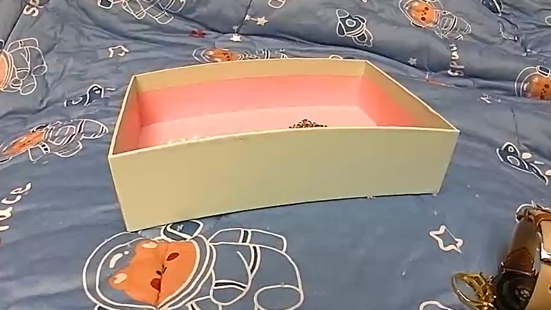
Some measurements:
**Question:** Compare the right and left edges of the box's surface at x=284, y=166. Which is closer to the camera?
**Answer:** the left edge

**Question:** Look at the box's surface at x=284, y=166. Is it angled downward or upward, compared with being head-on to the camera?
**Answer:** downward

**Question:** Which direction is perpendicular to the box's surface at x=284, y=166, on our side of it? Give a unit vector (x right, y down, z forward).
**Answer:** x=0.22, y=0.45, z=-0.87

